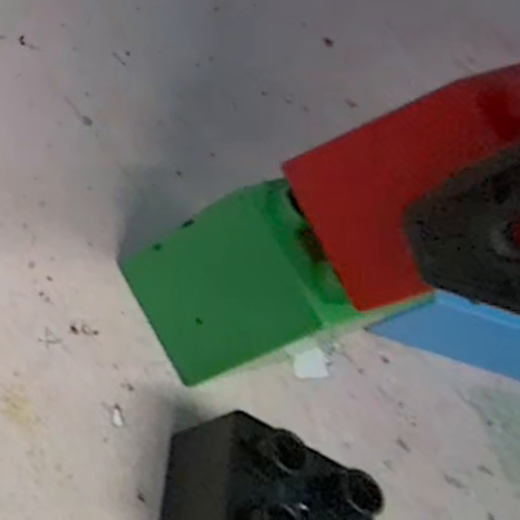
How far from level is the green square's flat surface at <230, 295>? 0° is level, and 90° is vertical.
88 degrees.
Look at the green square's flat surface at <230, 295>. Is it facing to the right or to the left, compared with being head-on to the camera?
Left.
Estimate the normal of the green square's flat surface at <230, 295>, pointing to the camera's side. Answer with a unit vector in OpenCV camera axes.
(-0.59, 0.29, -0.75)
